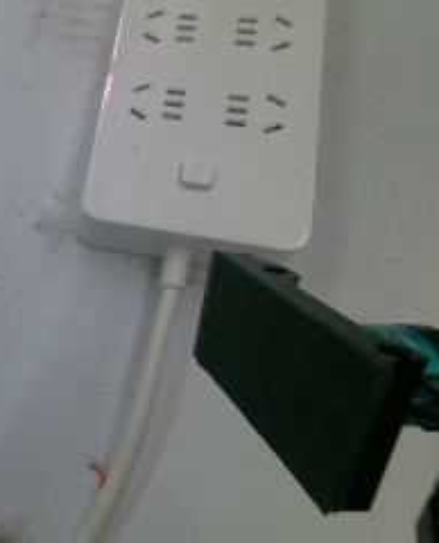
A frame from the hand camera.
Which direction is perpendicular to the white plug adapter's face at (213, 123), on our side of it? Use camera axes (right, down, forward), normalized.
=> x=0.28, y=-0.33, z=-0.90
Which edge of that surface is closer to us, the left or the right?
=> The left edge
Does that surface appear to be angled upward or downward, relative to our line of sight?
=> Upward
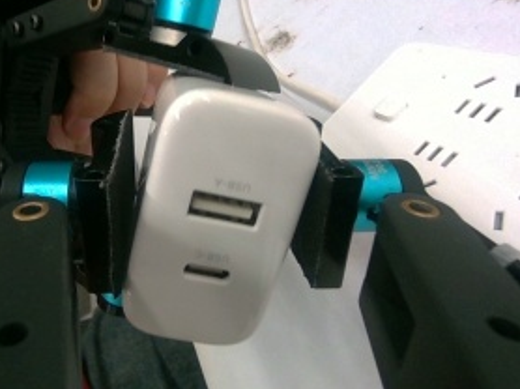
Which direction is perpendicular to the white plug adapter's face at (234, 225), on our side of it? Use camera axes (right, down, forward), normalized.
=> x=0.19, y=0.32, z=-0.93
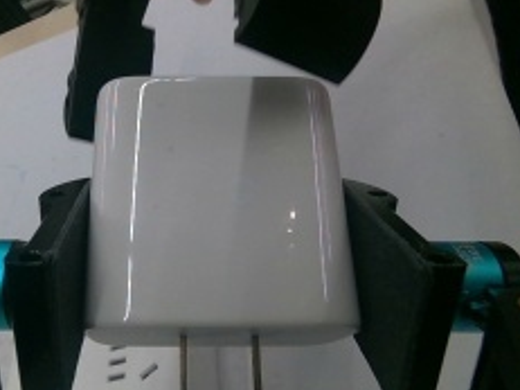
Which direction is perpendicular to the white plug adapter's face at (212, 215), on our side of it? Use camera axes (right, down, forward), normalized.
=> x=0.14, y=-0.38, z=-0.92
